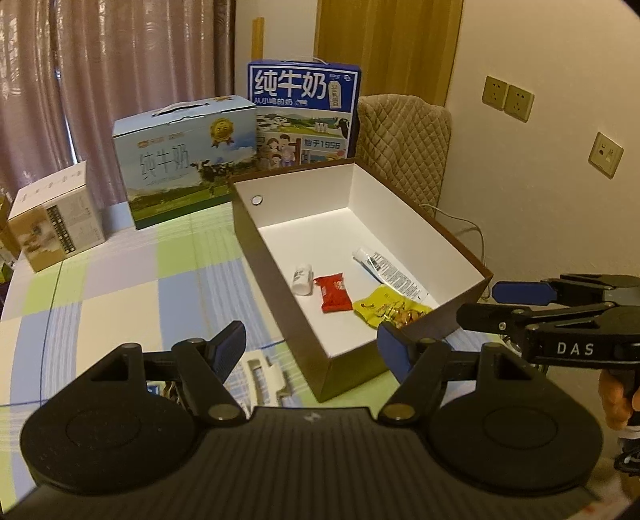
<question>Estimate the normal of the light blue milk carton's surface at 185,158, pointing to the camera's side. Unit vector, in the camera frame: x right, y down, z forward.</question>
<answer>(0.55, 0.61, -0.57)</answer>
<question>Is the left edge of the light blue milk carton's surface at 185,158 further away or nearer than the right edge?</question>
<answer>nearer</answer>
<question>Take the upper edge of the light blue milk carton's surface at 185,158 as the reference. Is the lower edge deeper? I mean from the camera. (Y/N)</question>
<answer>Y</answer>
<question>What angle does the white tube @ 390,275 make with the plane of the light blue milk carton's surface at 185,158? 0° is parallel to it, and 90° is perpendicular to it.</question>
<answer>71 degrees</answer>
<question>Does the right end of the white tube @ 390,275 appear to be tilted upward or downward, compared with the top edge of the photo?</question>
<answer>down</answer>
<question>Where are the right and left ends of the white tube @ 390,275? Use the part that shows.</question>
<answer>425,301 and 355,249</answer>
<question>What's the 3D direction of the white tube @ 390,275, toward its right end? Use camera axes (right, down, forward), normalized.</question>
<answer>(0.76, 0.58, -0.31)</answer>
